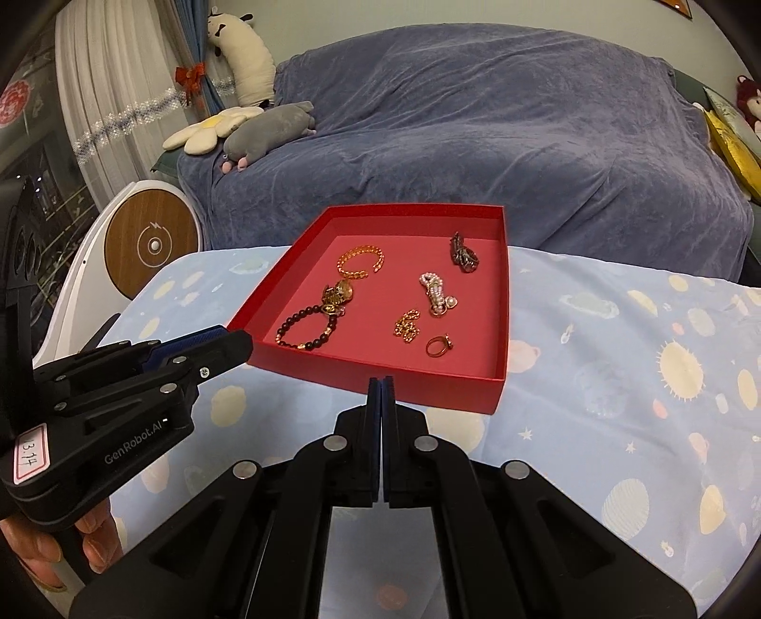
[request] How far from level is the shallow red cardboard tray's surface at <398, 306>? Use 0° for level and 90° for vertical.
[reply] 1 degree
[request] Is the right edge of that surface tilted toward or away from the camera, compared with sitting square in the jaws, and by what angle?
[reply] toward by 10 degrees
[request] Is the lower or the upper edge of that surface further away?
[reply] upper
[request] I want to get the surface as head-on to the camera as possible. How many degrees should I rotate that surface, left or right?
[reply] turn it right by 11 degrees
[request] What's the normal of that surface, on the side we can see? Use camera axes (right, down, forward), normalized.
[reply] x=-0.18, y=-0.70, z=-0.70
